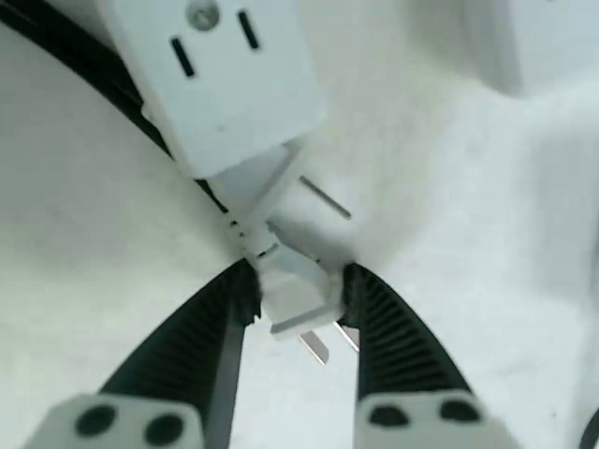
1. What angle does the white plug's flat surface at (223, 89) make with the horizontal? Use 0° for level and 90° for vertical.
25°.
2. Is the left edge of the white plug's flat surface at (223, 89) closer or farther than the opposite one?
Closer.
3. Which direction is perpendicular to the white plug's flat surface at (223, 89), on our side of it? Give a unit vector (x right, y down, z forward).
(0.31, 0.30, -0.90)
